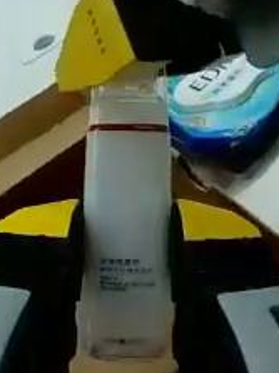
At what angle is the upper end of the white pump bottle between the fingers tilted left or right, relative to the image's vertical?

0 degrees.

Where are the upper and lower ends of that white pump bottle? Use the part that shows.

(126, 72) and (128, 359)

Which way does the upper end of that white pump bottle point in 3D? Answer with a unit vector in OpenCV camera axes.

[-0.02, -0.99, 0.13]

